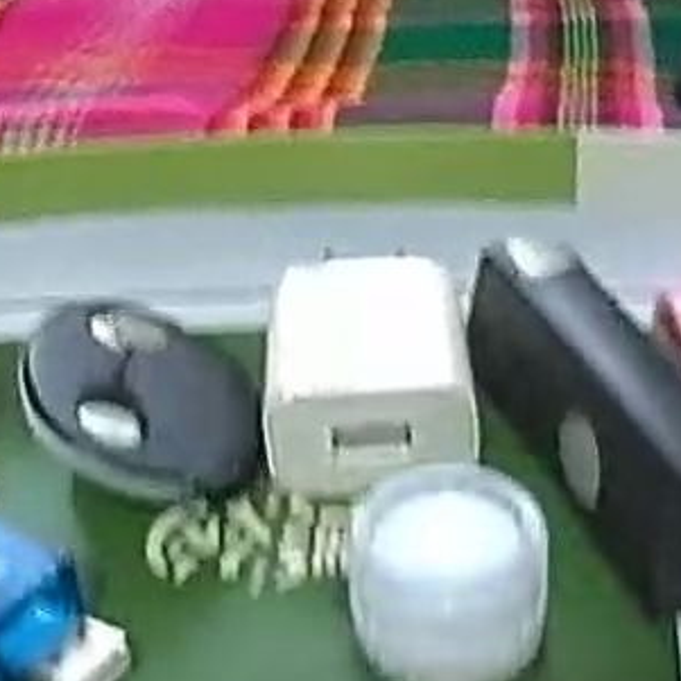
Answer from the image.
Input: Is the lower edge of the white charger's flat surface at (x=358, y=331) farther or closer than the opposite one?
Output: Closer
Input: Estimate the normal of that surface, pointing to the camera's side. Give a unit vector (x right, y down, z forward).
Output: (-0.12, -0.83, -0.55)
